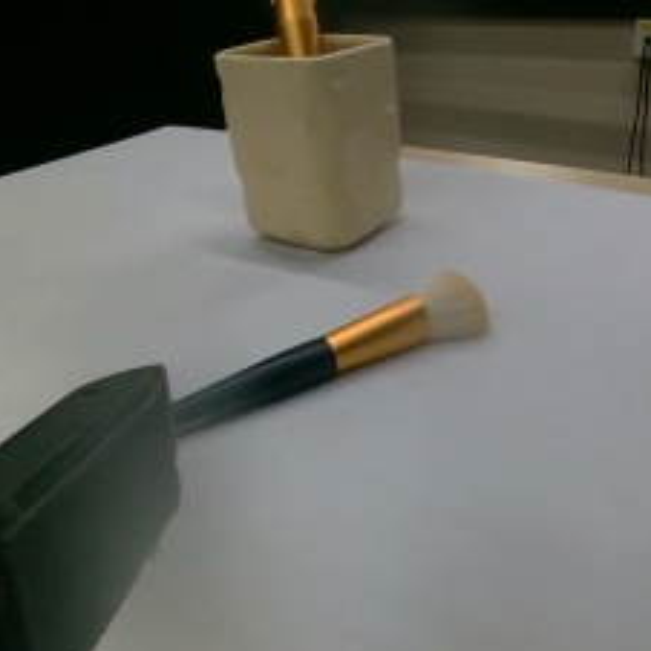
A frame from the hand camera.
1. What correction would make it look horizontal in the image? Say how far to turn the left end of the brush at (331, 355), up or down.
turn it 22 deg up
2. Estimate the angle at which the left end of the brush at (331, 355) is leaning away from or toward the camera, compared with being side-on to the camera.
15 deg toward the camera
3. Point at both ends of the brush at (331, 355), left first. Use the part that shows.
(171, 419) and (482, 296)
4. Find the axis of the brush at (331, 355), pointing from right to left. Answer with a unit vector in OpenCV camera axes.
(-0.90, 0.34, -0.25)
